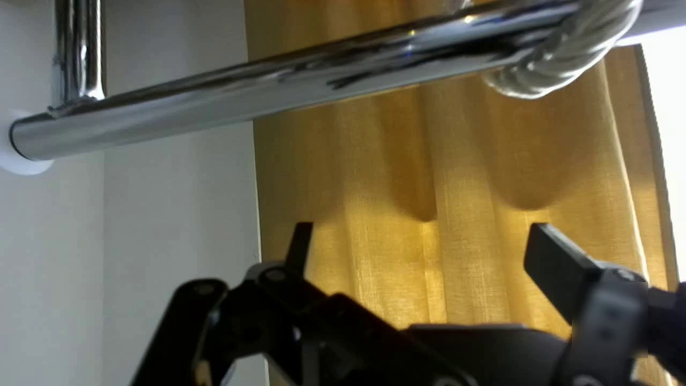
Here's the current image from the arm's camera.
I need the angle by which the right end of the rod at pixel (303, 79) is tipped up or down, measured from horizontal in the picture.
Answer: 13 degrees up
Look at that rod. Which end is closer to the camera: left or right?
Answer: Right
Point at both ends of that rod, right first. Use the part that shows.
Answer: (579, 14) and (14, 146)
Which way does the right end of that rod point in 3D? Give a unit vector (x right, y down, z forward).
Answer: [0.95, -0.14, -0.28]
